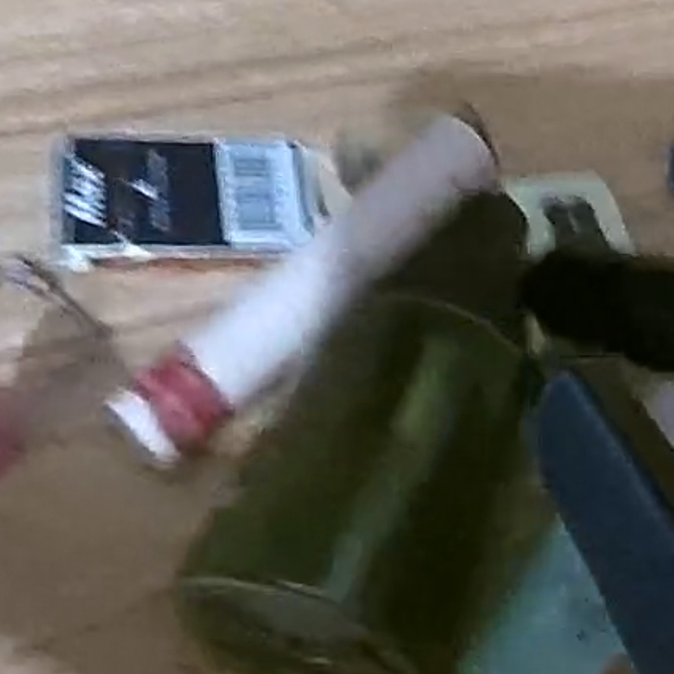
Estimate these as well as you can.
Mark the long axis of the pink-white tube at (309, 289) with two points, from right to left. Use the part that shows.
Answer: (478, 130) and (135, 442)
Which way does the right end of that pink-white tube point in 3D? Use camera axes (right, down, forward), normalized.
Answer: x=0.69, y=-0.65, z=0.32
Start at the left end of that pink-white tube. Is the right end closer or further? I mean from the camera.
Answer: further
